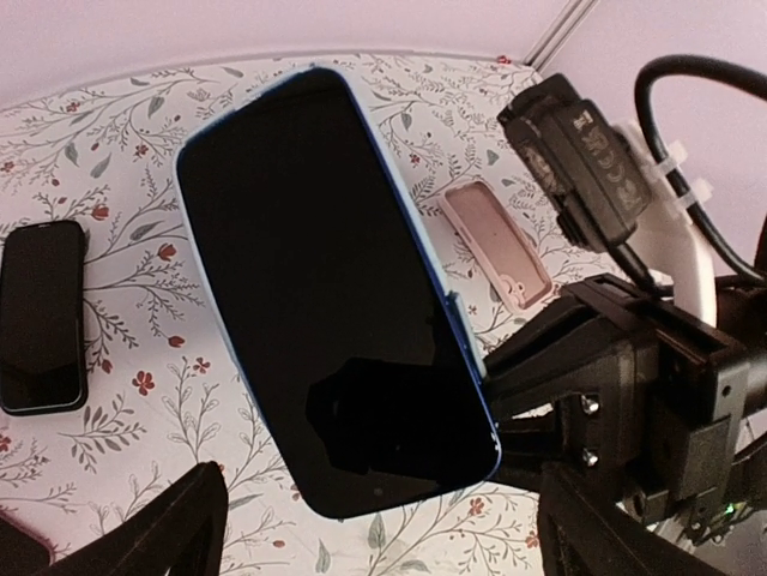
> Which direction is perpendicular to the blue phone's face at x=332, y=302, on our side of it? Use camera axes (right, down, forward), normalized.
(-0.18, 0.05, -0.98)
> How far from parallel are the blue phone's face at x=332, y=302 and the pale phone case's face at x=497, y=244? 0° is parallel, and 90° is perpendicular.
42°
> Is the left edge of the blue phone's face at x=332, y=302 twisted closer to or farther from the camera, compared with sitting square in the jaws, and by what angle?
10° farther
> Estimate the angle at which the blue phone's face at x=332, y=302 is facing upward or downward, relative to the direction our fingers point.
23° up
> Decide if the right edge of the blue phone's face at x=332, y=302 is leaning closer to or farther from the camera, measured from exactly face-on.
closer
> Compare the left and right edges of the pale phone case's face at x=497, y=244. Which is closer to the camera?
left
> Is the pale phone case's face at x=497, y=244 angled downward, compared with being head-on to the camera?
no
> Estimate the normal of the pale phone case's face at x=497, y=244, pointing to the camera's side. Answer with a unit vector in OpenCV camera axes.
(0.36, -0.39, -0.84)
